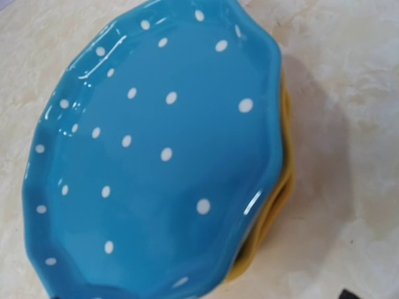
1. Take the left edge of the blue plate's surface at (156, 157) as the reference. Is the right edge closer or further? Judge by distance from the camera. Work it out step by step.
Normal (right, down, forward): (-0.55, -0.30, -0.78)
Result: closer
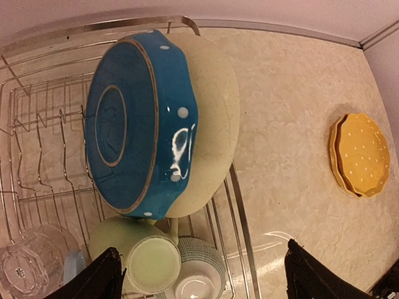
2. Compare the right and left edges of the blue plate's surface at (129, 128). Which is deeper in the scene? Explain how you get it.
Normal (right, down, forward): (-0.69, 0.06, -0.73)
Result: left
